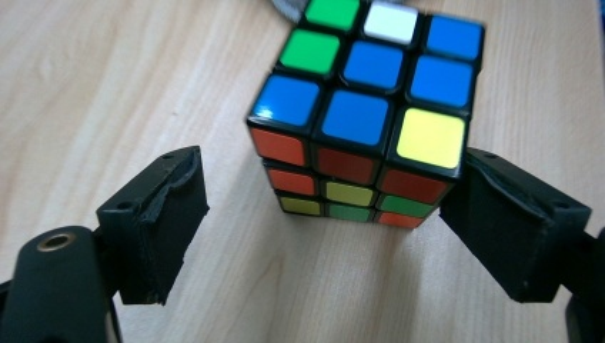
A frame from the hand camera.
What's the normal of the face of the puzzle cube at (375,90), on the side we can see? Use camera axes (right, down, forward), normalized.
[0.03, -0.36, -0.93]

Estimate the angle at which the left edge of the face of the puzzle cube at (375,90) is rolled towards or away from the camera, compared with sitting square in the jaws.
1 degree towards.

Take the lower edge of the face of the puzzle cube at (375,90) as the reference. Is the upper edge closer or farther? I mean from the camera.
Farther.

